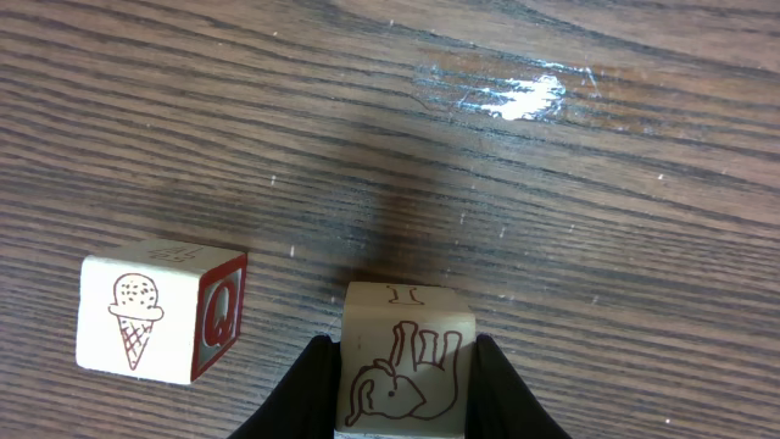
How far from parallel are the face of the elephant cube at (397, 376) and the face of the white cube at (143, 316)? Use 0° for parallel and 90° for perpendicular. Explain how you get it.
Normal (right, down, forward): x=-0.05, y=-0.05, z=-1.00
Other normal: x=-0.04, y=0.08, z=-1.00
Result: 8 degrees
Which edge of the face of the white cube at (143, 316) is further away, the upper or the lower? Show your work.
Normal (right, down, forward): x=-0.04, y=0.08, z=-1.00
Result: the lower edge
